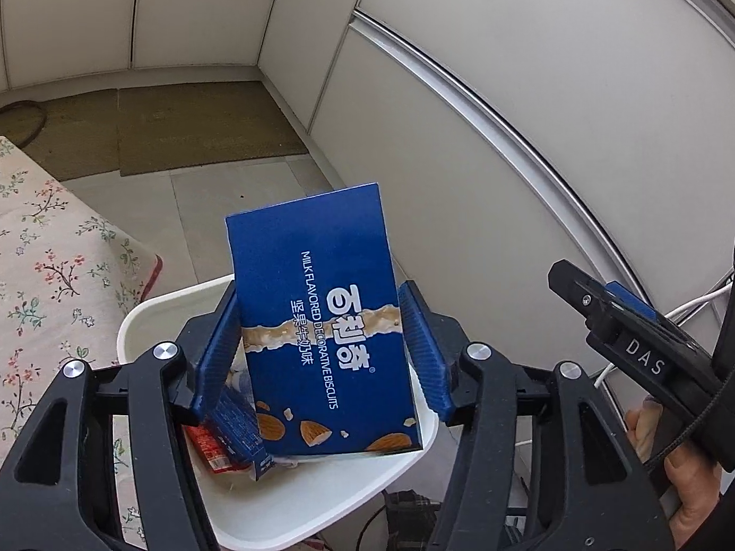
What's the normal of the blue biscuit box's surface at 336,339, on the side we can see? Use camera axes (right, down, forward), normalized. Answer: x=-0.04, y=-0.19, z=-0.98
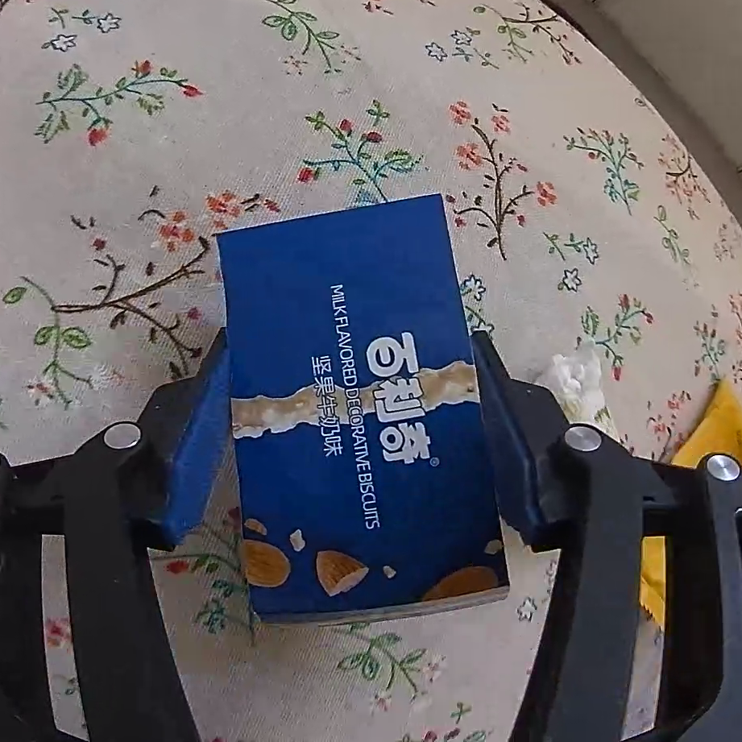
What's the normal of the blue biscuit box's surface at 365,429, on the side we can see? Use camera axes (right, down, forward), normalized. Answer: x=-0.05, y=-0.18, z=-0.98
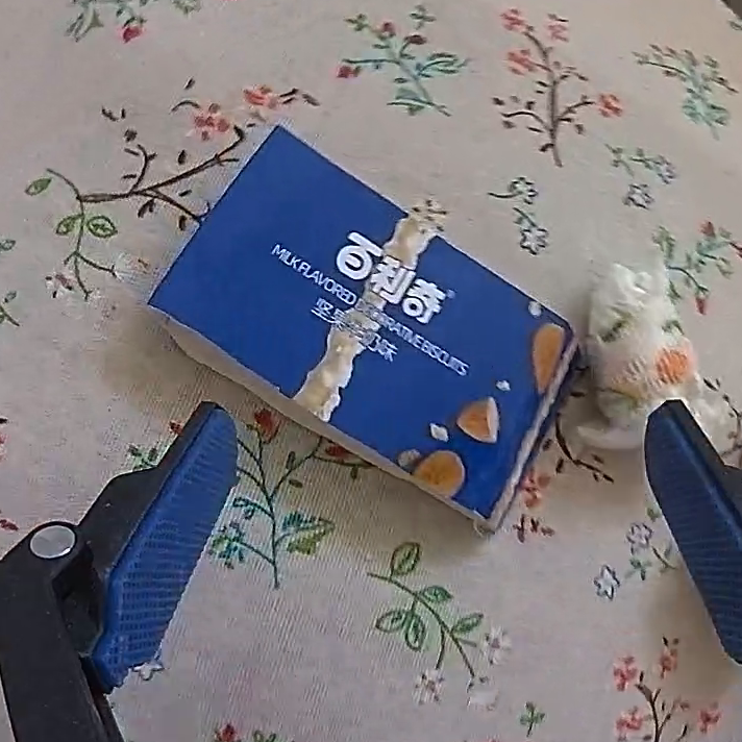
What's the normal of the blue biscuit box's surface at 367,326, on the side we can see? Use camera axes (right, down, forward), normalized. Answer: x=0.23, y=-0.09, z=-0.97
